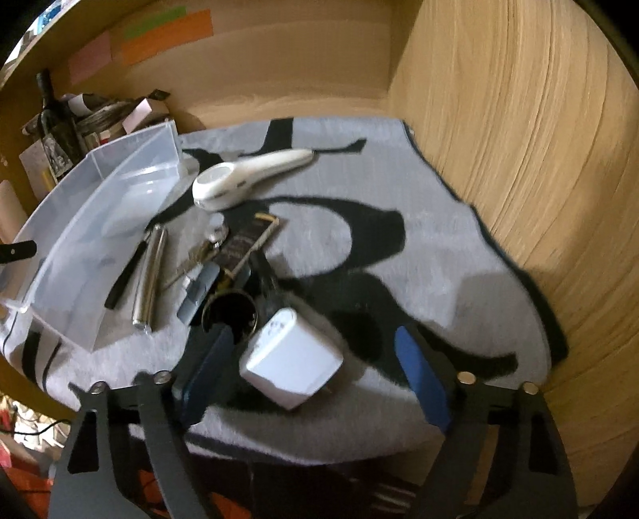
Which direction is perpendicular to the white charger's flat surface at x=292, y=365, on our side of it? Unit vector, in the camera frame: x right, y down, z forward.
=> [0.15, 0.12, -0.98]
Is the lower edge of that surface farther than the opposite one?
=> Yes
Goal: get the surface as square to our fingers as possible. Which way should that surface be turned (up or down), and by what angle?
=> Turn it down by 7°
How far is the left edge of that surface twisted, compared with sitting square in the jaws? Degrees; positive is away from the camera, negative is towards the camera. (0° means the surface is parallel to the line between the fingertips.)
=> -7
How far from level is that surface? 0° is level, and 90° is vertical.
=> 50°
